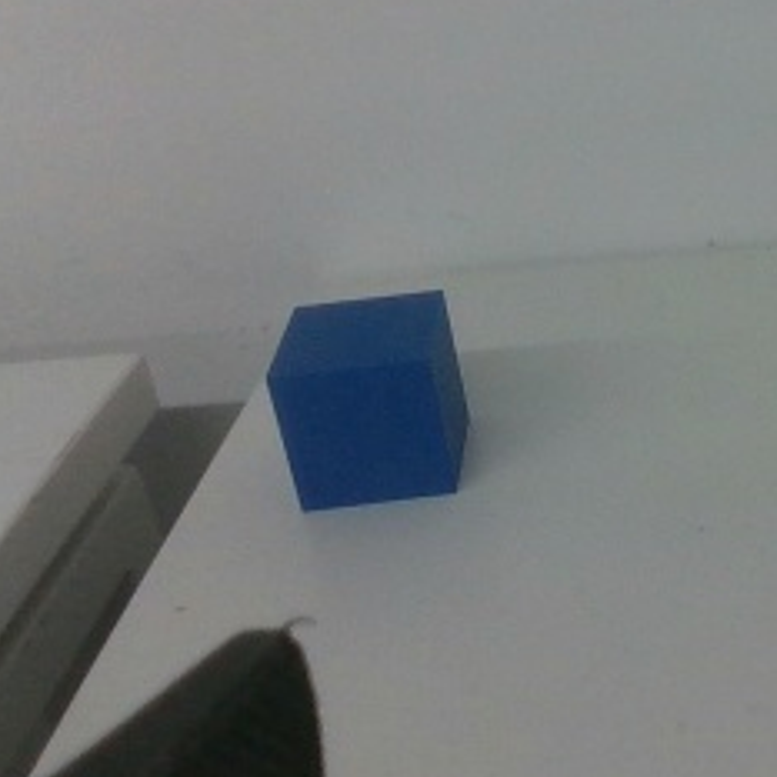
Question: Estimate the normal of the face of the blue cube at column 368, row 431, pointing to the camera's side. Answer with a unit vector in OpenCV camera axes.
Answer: (-0.08, 0.53, -0.85)

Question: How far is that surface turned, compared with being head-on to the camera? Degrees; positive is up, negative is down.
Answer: -33

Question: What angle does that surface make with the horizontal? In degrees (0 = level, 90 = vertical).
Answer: 87 degrees

